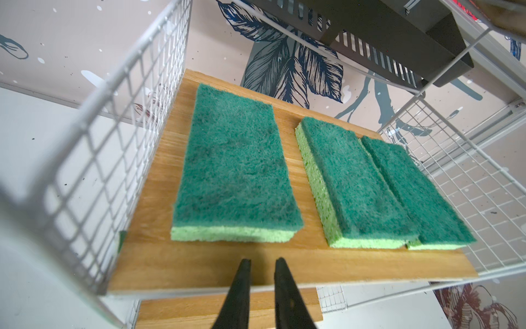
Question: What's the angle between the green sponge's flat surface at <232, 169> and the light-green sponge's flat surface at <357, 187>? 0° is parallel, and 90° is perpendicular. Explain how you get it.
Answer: Normal (right, down, forward): [0.34, -0.61, -0.71]
Other normal: [0.35, -0.63, -0.70]
Result: 1 degree

